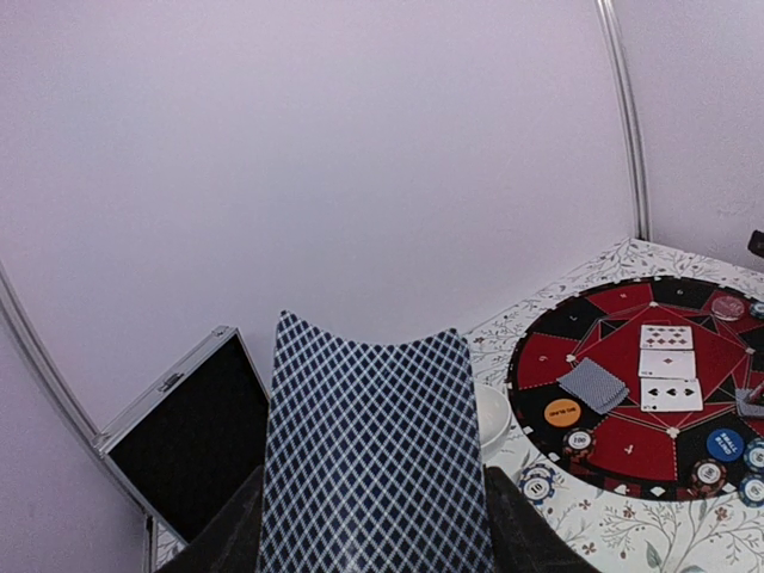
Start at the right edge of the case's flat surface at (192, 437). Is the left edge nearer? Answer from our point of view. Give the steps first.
Normal (right, down, forward): [0.90, 0.06, -0.43]
Result: Yes.

